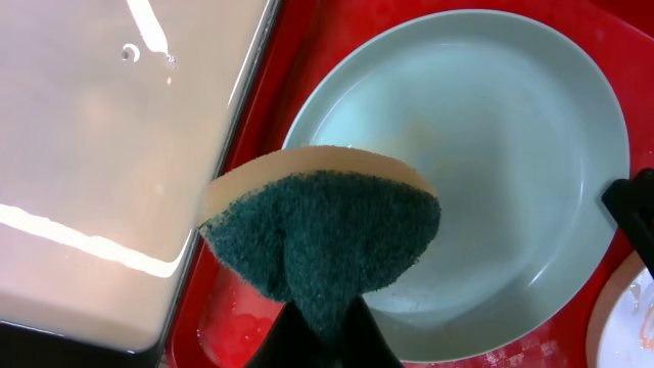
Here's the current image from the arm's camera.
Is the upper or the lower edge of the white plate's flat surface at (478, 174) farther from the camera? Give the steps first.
Normal (right, down, forward): (0.07, 0.25, -0.97)
Result: The lower edge
